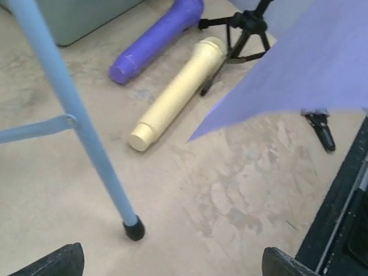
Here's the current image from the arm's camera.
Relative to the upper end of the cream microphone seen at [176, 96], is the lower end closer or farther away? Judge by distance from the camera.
Closer

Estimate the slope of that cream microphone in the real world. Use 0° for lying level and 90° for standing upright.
4°

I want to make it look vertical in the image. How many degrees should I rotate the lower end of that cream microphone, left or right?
Turn it 39° right

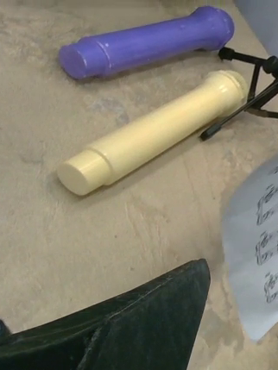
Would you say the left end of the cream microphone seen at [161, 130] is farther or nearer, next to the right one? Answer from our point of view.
Nearer

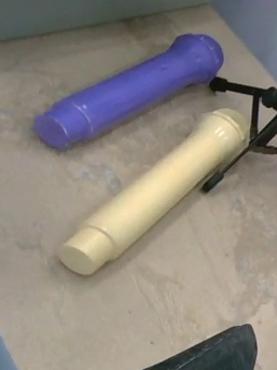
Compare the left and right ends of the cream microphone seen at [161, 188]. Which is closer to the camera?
The left end

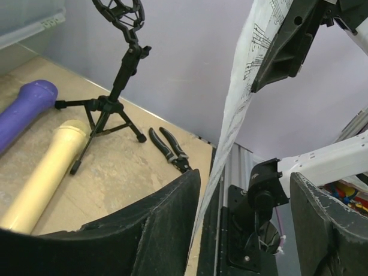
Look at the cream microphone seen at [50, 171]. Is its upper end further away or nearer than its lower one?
Further away

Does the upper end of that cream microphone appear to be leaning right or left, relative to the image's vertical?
Right

